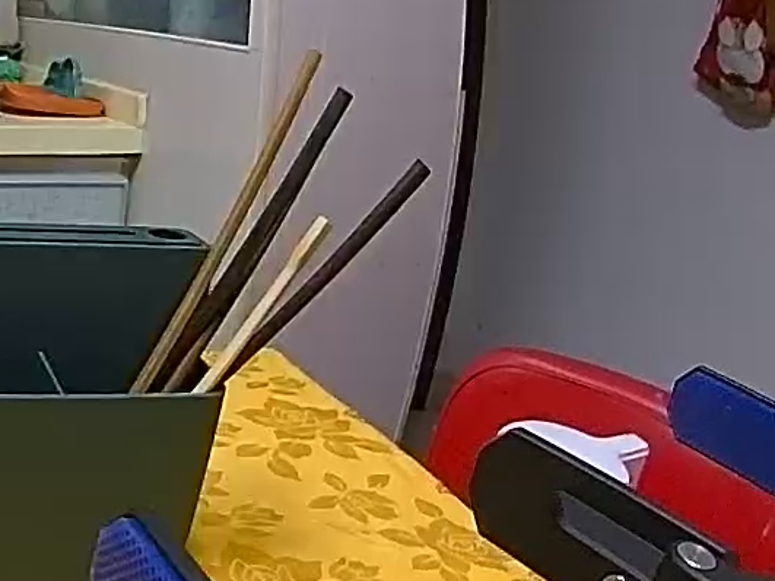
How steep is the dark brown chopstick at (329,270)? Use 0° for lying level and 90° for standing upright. 54°
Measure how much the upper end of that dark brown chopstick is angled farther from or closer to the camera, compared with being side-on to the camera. closer to the camera by 6°
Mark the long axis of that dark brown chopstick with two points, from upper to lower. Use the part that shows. (426,165) and (226,370)
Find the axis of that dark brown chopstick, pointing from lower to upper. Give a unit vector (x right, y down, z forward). [0.74, -0.67, -0.08]
